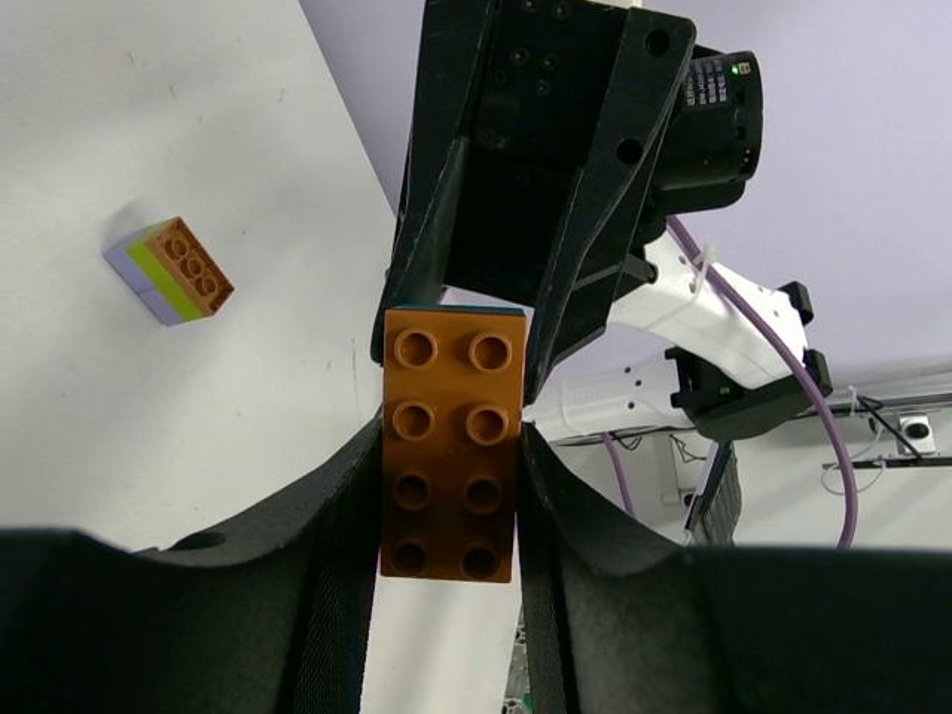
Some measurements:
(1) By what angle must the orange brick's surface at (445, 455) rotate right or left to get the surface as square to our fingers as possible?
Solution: turn it left by 3°
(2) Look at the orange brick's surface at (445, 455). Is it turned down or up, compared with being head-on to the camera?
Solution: down
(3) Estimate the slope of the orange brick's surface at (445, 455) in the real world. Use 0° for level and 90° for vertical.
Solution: 68°
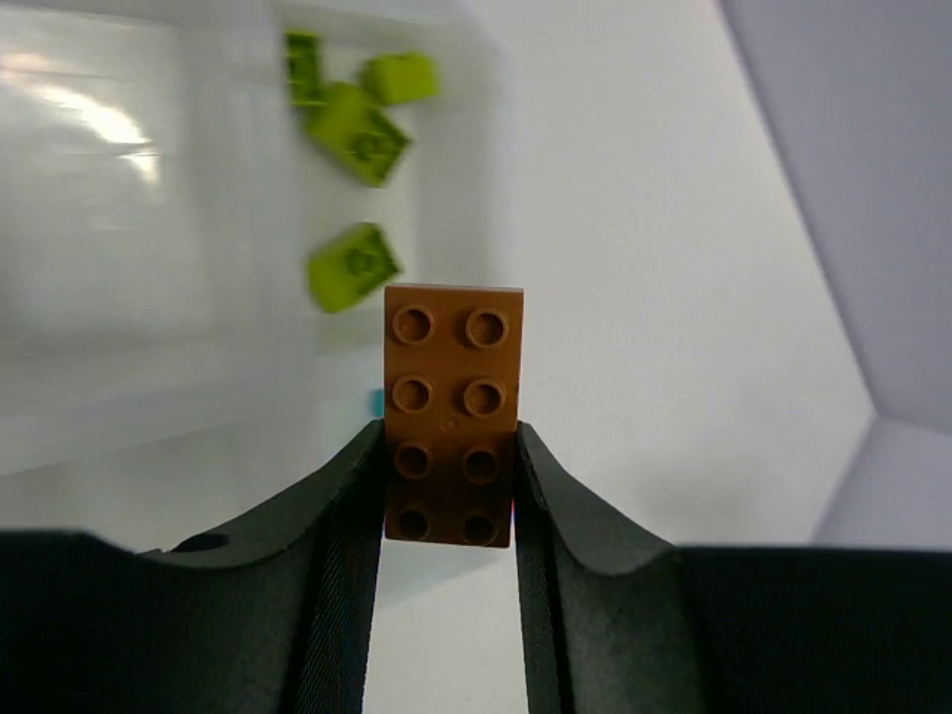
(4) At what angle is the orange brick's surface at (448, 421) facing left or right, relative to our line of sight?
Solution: left by 6°
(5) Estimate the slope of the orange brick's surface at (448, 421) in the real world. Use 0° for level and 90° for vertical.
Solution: 39°
